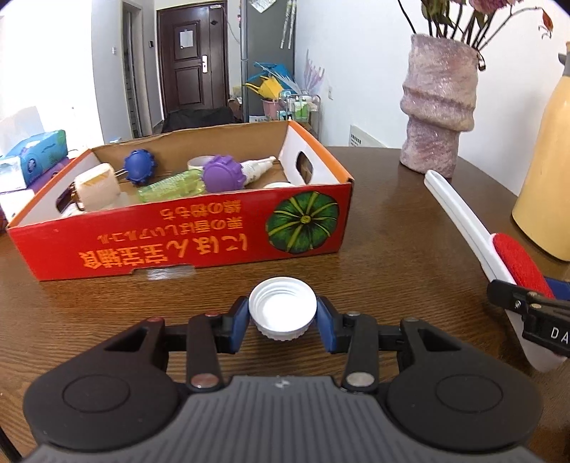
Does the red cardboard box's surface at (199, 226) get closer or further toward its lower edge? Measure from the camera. Further.
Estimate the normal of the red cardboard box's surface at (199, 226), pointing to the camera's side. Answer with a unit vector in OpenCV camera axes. x=0.19, y=0.61, z=-0.77
